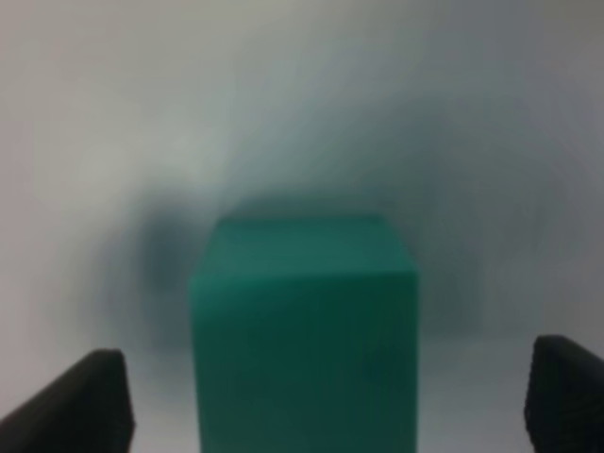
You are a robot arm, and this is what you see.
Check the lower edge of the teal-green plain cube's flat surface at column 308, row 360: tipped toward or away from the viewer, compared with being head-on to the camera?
away from the viewer

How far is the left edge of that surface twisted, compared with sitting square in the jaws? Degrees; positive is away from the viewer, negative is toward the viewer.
-1

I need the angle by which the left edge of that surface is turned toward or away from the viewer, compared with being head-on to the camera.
4° toward the viewer

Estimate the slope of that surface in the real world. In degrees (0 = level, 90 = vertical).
2°

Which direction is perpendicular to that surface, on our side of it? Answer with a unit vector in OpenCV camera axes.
(0.06, 0.18, -0.98)

